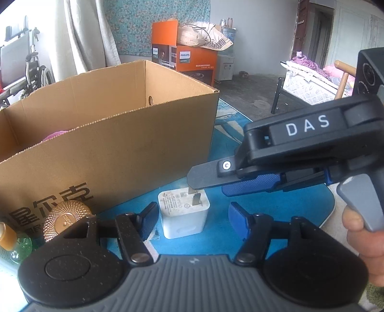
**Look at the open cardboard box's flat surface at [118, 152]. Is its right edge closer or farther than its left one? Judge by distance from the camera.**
Farther.

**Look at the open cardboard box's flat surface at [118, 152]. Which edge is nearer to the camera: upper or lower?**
Upper.

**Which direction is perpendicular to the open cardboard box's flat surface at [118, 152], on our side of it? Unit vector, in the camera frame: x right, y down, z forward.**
(0.55, 0.59, -0.59)

